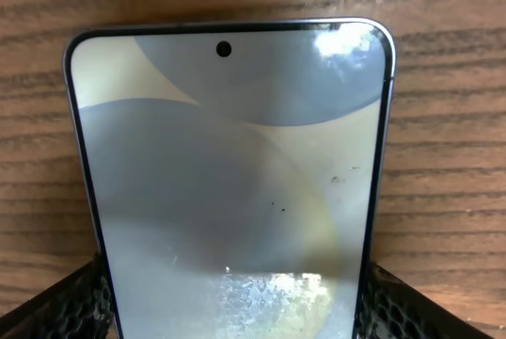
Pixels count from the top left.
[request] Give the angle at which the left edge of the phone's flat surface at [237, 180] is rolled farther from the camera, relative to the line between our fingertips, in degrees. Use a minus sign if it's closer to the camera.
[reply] 2
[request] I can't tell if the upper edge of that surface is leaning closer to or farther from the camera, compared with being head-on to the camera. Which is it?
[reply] closer
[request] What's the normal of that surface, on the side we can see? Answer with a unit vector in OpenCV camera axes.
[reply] (0.01, 0.34, -0.94)
